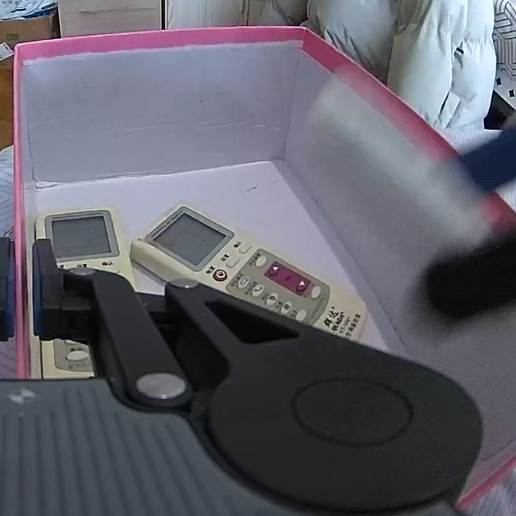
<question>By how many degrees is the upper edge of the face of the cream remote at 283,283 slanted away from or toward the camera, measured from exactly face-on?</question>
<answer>Away by 40°.</answer>
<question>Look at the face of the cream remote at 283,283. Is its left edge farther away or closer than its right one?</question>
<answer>Closer.</answer>
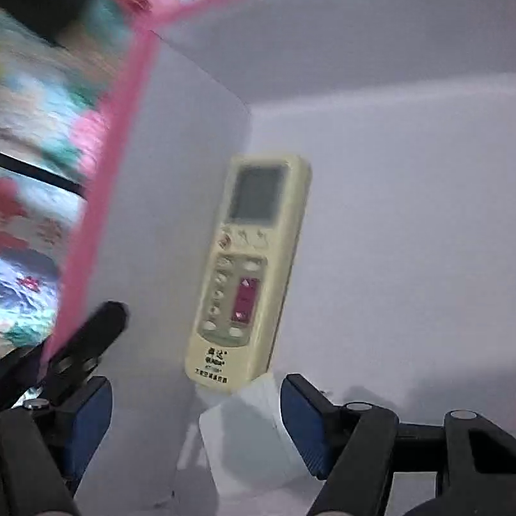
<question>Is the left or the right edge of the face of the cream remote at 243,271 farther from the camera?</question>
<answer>Left.</answer>
